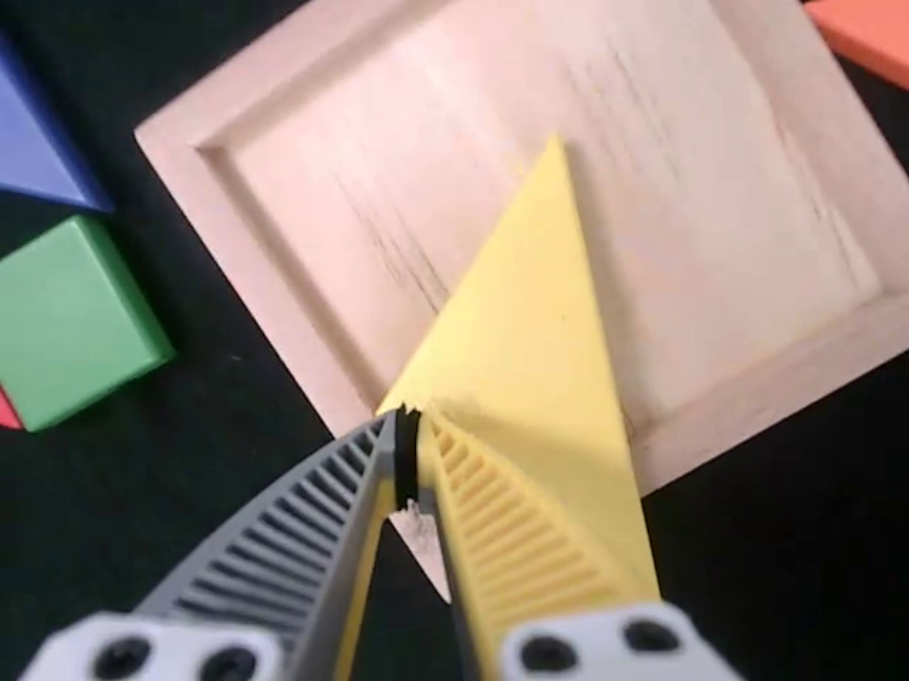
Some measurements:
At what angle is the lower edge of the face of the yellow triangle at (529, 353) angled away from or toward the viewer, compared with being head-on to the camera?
1 deg toward the viewer

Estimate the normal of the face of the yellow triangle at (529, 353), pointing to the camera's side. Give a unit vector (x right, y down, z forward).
[-0.16, -0.04, -0.99]

